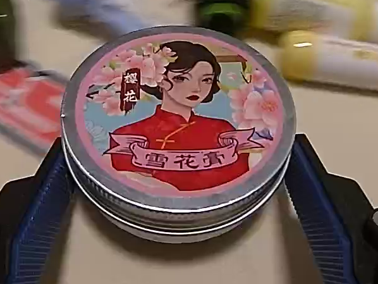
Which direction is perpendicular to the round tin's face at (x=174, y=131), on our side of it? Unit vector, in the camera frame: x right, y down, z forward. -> (0.06, -0.52, -0.85)
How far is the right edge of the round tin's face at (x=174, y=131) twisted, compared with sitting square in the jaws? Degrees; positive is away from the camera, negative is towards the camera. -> 2
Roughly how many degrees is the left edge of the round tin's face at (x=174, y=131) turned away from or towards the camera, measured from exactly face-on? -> 2 degrees towards
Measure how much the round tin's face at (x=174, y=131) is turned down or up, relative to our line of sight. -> 33 degrees up
